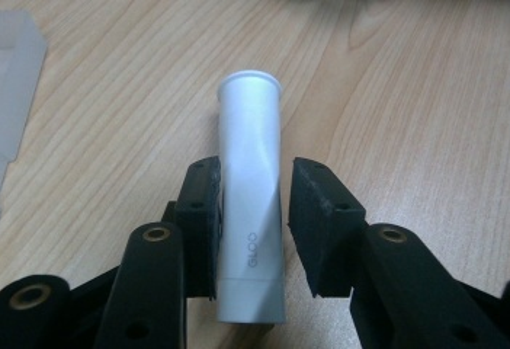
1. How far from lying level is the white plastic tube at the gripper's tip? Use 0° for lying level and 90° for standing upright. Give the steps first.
Ends: upper (247,71); lower (254,322)
Axis, lower to upper (right, down, forward): [-0.03, -0.93, 0.37]
Up: [0.07, -0.46, -0.89]
Result: 6 degrees.
